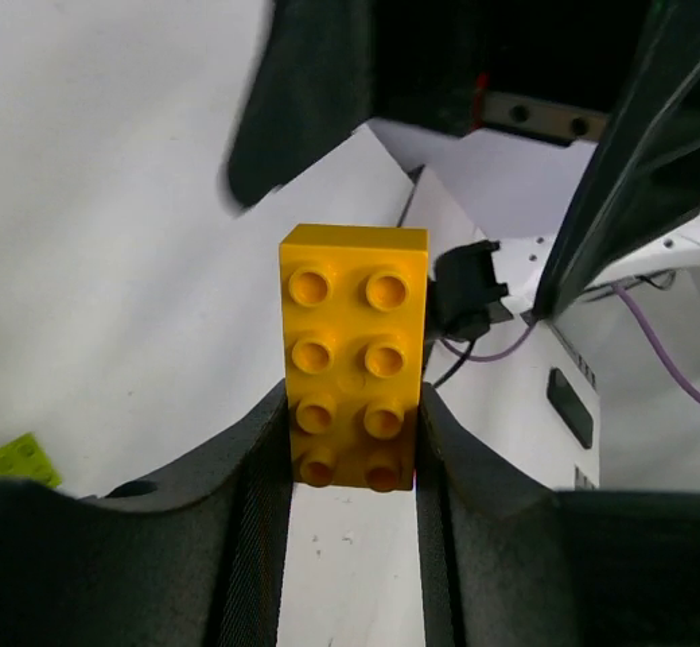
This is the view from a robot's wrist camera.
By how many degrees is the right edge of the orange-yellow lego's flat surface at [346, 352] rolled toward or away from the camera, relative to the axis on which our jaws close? toward the camera by 2 deg
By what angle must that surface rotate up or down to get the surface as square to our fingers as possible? turn it down by 27 deg
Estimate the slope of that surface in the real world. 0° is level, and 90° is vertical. 66 deg
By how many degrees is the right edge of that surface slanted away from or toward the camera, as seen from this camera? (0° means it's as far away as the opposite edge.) toward the camera by 6 deg
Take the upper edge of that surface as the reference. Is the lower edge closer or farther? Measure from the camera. farther
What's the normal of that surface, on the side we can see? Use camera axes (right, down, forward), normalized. (-0.09, 0.40, -0.91)
